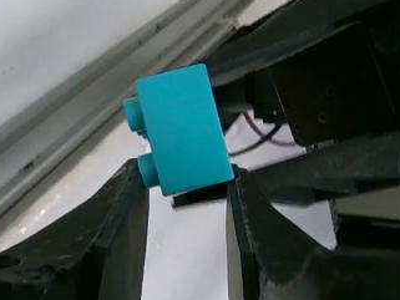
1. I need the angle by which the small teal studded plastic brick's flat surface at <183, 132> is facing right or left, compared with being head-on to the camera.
0 deg
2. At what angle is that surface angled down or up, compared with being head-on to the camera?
Up by 5 deg
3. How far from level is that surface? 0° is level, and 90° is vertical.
57 deg
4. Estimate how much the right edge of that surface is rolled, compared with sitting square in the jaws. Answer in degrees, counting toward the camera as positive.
-3
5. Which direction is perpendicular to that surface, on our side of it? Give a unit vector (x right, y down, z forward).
(0.03, -0.06, -1.00)
